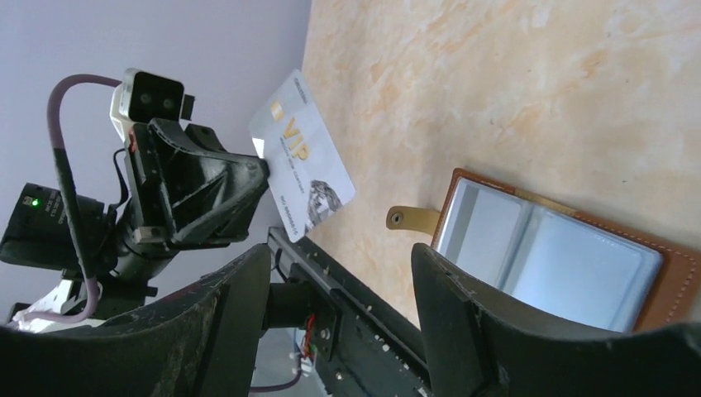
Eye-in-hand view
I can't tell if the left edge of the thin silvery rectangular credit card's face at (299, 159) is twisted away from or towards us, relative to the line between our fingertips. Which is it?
away
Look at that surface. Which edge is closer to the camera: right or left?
right
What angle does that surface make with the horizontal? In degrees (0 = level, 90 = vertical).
26 degrees
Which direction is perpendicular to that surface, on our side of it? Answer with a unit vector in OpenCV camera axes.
(-0.62, -0.05, -0.79)
